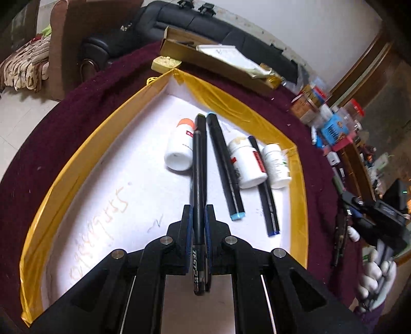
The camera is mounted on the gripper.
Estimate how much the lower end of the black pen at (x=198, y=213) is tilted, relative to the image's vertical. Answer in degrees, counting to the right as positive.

1

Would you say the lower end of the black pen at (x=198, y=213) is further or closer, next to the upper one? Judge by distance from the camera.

closer

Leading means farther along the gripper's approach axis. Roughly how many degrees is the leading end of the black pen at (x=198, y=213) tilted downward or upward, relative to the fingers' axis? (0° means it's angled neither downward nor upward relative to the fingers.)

39° upward

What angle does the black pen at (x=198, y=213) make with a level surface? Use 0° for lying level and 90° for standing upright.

5°

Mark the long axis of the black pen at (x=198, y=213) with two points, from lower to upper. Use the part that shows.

(x=200, y=295) and (x=197, y=130)

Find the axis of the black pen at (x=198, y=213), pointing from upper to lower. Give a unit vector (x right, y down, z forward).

(0.05, 0.81, -0.59)

